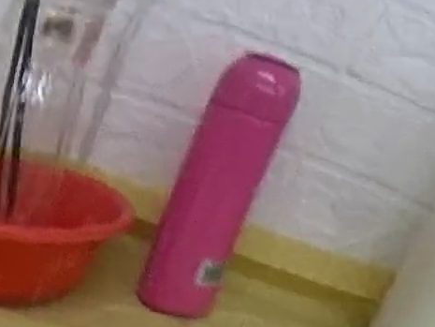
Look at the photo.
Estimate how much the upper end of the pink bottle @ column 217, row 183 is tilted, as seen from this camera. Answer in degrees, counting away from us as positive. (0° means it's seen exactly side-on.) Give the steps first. Ends: upper column 270, row 56; lower column 174, row 315
Axis, lower to upper (right, down, forward): x=0.31, y=-0.94, z=-0.12
Result: -8
